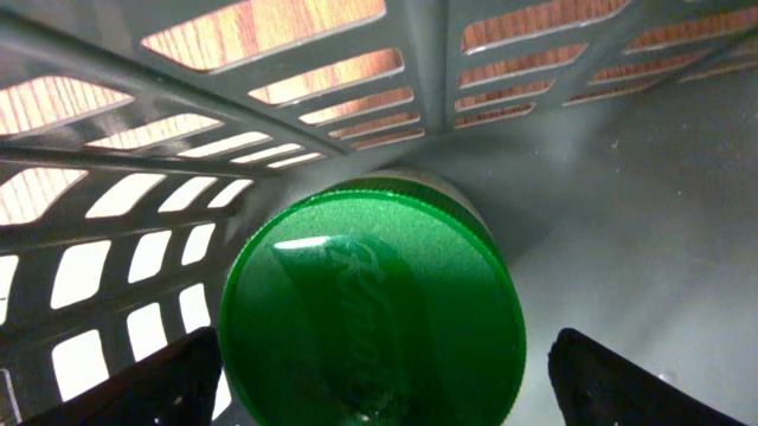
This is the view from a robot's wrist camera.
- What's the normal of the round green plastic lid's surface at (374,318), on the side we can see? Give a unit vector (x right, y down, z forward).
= x=-0.12, y=0.13, z=-0.98
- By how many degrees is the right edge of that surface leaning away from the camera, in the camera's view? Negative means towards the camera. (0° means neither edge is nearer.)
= -8
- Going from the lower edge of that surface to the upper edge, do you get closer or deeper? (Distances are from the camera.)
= Closer
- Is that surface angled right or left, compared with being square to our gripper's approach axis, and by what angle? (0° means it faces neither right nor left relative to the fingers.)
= 7° left
